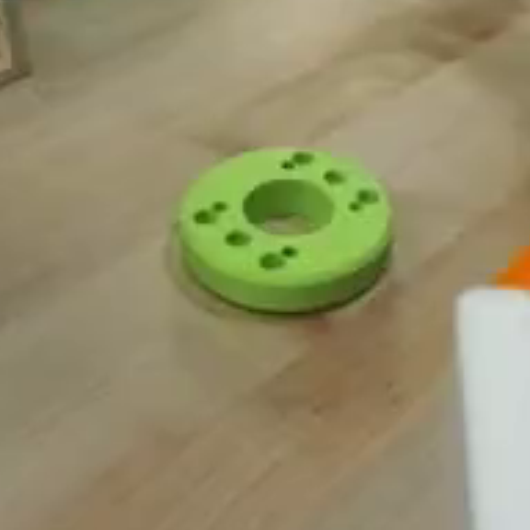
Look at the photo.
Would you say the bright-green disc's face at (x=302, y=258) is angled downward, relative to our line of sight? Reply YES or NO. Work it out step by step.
Normal (right, down, forward): [-0.01, -0.74, -0.68]
Result: NO
